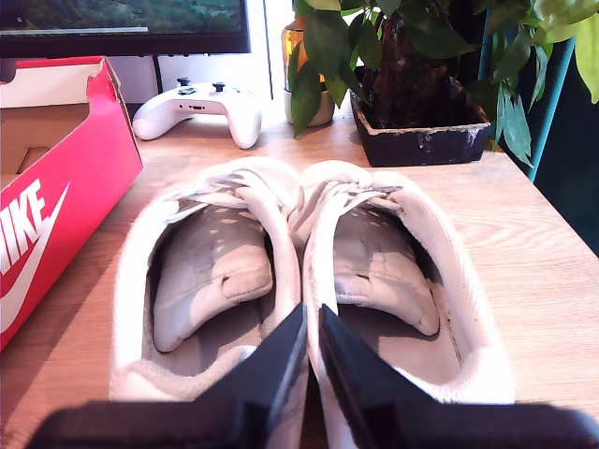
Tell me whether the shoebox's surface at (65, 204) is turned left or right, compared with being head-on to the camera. Right.
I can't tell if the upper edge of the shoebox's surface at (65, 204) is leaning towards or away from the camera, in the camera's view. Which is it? Towards.
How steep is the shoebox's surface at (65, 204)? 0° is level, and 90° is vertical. 83 degrees.
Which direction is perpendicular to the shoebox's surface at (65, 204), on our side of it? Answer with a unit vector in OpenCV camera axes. [1.00, 0.09, -0.02]
